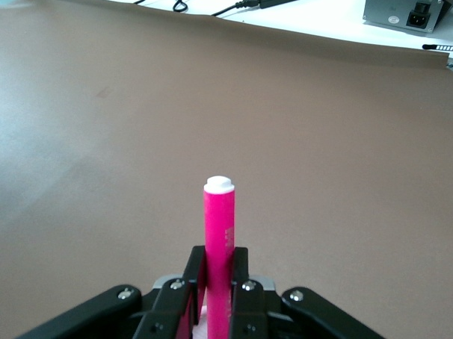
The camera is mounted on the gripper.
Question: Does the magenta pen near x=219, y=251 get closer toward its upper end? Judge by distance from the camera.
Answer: Yes.

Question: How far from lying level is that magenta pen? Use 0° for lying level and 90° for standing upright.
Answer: 46 deg.

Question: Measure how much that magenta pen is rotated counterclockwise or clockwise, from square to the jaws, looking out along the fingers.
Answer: 1 deg clockwise.

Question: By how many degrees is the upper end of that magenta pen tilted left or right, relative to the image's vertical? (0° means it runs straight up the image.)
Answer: 0 deg.

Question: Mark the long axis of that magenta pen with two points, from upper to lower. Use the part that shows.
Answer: x=218, y=176 and x=219, y=338

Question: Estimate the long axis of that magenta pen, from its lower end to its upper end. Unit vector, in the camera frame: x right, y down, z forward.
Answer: [0.00, -0.98, -0.17]

